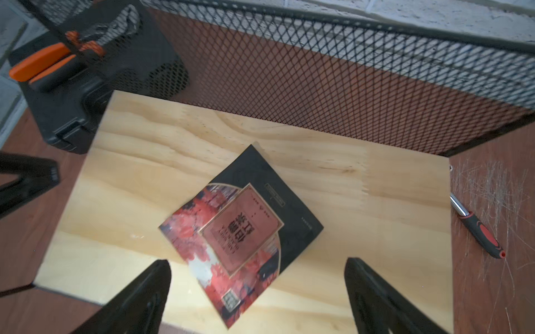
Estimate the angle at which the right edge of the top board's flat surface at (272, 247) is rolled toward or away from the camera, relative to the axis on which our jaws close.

toward by 1°

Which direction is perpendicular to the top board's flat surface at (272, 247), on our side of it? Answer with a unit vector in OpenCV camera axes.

[0.02, -0.24, -0.97]

